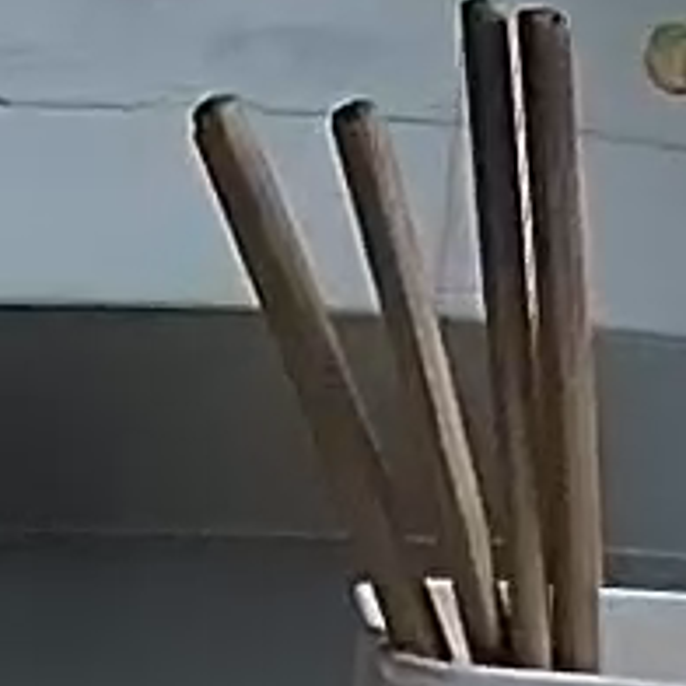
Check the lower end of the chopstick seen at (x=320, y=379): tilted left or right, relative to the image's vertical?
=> Right
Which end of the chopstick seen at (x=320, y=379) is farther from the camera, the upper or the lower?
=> The lower end
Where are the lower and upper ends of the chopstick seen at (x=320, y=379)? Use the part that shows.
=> (x=430, y=664) and (x=207, y=97)
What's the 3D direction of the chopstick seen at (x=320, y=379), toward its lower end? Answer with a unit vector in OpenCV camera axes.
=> x=0.34, y=0.90, z=0.29
